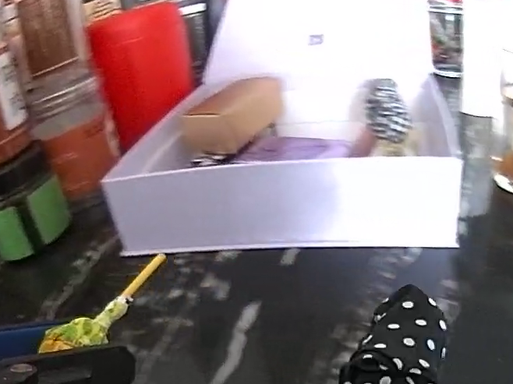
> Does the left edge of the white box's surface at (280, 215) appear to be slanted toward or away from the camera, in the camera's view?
away
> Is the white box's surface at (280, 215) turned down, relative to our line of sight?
yes
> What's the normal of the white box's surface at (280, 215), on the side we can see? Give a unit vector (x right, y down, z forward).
[-0.22, 0.45, -0.86]
